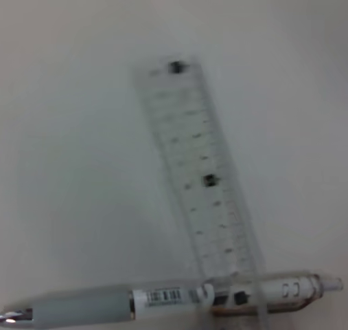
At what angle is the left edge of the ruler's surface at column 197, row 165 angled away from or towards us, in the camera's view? 17° towards
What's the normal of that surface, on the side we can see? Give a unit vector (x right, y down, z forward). x=0.24, y=0.01, z=-0.97
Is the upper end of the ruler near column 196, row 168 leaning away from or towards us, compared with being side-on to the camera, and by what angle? 7° towards
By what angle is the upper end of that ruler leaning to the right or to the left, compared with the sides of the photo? 18° left
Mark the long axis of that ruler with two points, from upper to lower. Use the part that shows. column 161, row 56 and column 233, row 284
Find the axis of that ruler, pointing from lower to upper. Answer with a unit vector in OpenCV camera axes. x=-0.30, y=-0.95, z=-0.09
